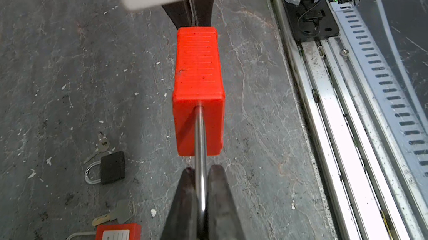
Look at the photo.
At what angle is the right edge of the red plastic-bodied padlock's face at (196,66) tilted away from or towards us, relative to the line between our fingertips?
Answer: 1° towards us
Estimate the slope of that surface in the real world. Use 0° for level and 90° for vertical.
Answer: 17°
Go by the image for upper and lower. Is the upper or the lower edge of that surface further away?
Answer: the upper edge
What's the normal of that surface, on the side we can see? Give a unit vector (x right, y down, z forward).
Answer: [0.02, -0.61, -0.79]
